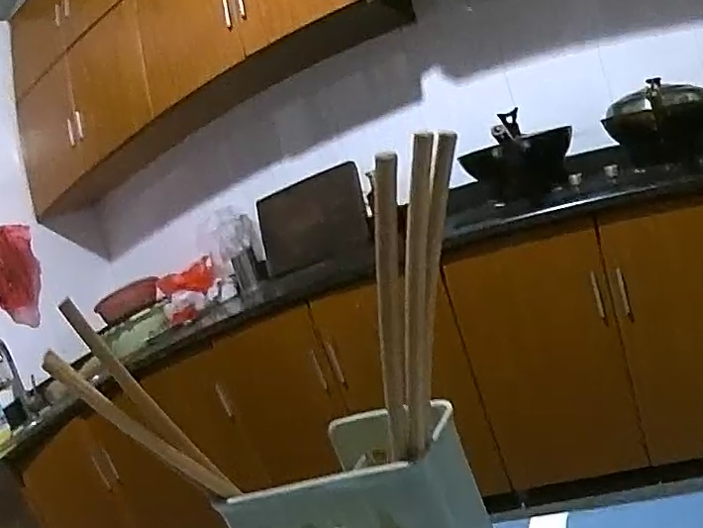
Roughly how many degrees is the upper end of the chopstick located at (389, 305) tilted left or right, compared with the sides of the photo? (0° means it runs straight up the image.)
2 deg left

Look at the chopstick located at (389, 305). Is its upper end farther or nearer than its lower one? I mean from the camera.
nearer

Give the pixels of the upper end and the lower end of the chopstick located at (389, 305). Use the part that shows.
(388, 152) and (401, 458)

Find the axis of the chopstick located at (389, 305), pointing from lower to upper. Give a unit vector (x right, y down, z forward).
(-0.08, -0.94, -0.34)

